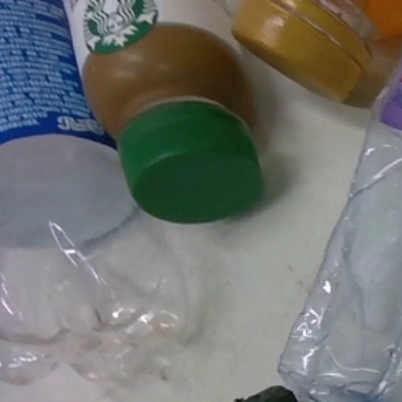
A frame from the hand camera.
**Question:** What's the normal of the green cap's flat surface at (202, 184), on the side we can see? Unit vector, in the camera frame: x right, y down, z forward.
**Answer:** (0.15, 0.74, -0.65)

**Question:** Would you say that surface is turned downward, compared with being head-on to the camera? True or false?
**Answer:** true

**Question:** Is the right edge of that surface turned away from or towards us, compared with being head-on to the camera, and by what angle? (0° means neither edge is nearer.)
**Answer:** away by 12 deg

